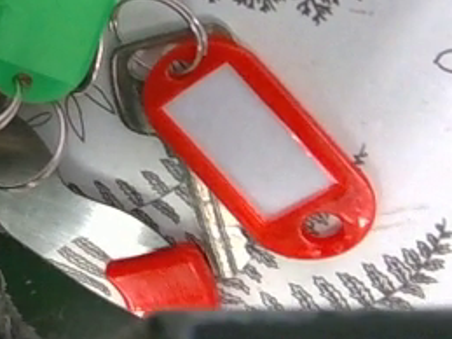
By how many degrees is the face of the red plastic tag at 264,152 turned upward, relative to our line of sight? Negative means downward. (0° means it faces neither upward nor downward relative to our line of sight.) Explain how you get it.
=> Normal (right, down, forward): [-0.01, 0.43, -0.90]
Result: -24
